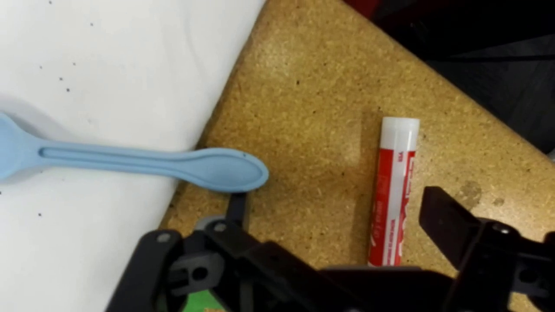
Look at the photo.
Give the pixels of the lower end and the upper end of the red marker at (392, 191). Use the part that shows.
(382, 267) and (401, 117)
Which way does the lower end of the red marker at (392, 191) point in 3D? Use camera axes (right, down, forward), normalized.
[-0.07, 0.99, 0.15]
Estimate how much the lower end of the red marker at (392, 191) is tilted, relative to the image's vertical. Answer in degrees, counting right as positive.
-7
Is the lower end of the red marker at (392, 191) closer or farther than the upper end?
Farther
